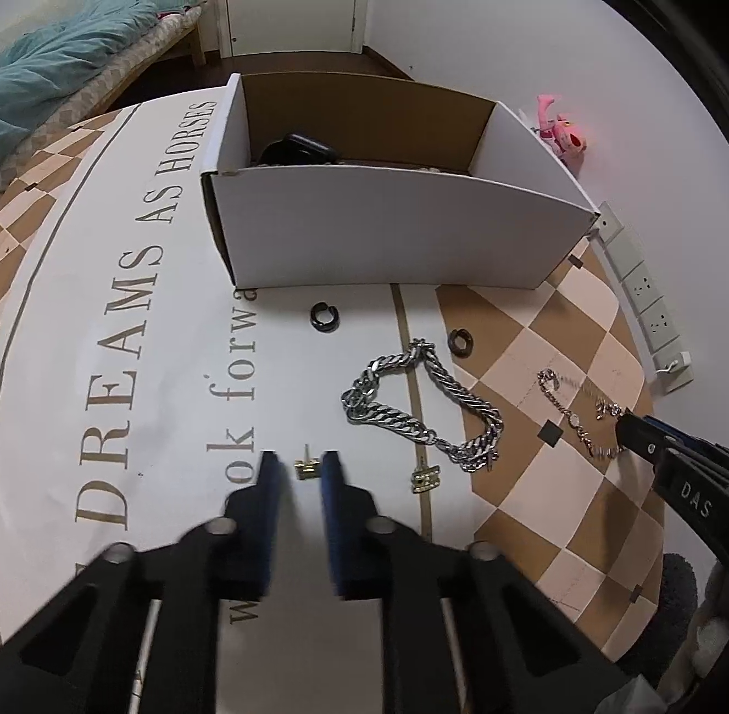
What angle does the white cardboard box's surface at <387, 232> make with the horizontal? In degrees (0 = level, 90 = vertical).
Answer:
89°
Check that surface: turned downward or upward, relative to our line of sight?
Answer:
down
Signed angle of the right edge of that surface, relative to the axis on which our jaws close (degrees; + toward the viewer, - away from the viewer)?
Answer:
-6
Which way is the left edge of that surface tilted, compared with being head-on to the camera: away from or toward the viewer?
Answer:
toward
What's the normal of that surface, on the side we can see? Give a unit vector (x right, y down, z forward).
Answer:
x=0.17, y=0.91, z=-0.37
